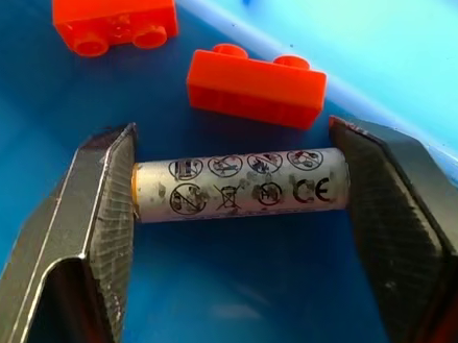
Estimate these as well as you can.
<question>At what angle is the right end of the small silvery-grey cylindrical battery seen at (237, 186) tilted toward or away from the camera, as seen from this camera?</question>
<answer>Away from the camera by 2°.</answer>
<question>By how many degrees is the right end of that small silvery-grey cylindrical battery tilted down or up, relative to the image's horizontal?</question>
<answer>Up by 3°.</answer>
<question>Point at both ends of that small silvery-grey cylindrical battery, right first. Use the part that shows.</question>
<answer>(348, 180) and (132, 192)</answer>
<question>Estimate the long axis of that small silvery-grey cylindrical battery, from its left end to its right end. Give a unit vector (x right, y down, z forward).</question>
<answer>(1.00, -0.07, 0.02)</answer>
